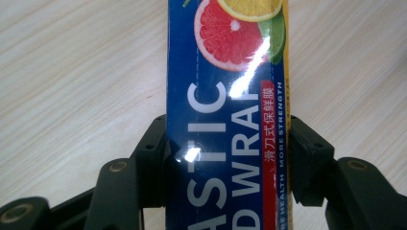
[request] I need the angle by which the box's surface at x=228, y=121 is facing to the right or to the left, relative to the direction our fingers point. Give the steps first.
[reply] Normal (right, down, forward): (0.00, -0.10, -1.00)
Fingers: (0.00, -0.32, 0.95)
Result: 0°
